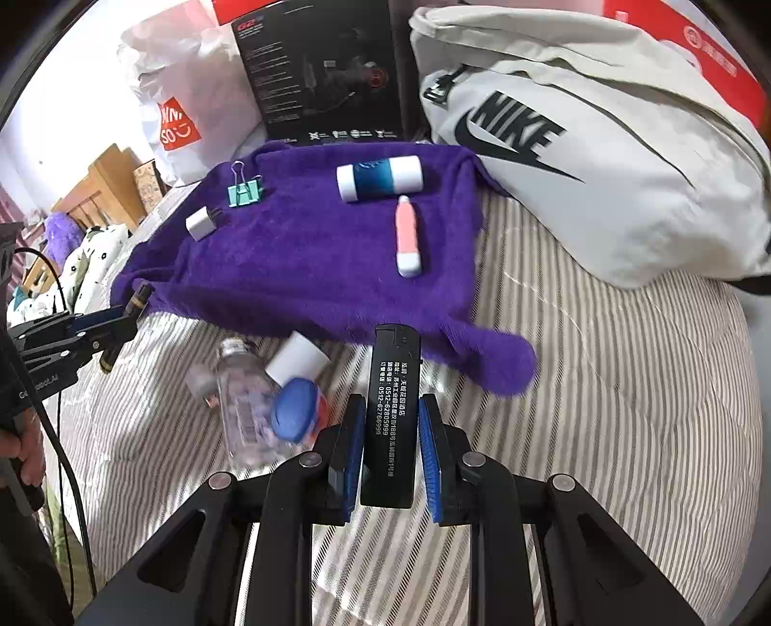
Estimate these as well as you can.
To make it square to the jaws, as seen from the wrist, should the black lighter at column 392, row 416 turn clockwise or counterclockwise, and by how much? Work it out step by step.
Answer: Ends: upper column 398, row 324; lower column 386, row 508
Axis, lower to upper (right, down, forward): [0.07, -0.88, 0.46]
Fingers: [0.02, -0.21, 0.98]
Result: turn it counterclockwise by 5°
